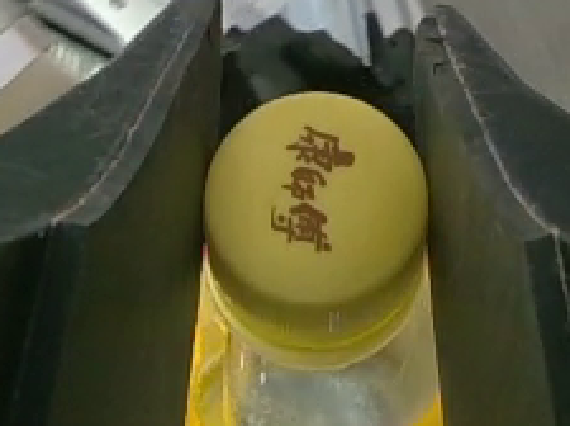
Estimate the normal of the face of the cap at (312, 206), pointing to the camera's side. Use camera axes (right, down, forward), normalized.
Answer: (-0.05, -0.42, -0.90)
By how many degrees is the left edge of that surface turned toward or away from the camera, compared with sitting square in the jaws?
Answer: Away from the camera by 1°
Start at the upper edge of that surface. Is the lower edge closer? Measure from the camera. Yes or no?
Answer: Yes
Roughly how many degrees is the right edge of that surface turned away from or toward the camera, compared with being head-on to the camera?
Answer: Toward the camera by 2°
